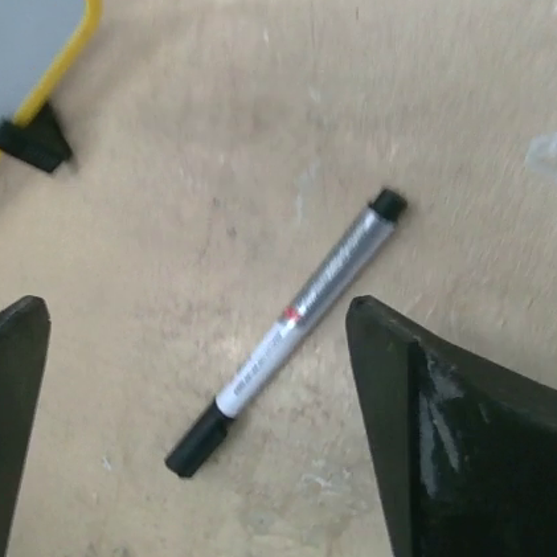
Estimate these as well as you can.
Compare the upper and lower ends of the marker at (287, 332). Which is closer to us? upper
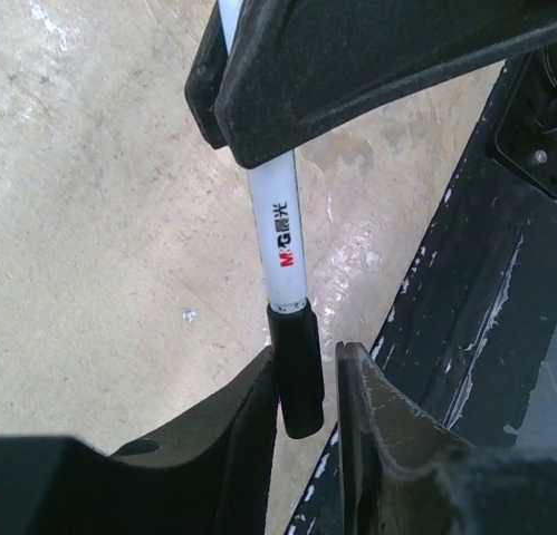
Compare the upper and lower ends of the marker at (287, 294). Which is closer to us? upper
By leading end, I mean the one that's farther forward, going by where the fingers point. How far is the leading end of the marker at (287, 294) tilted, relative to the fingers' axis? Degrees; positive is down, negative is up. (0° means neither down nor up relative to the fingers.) -70
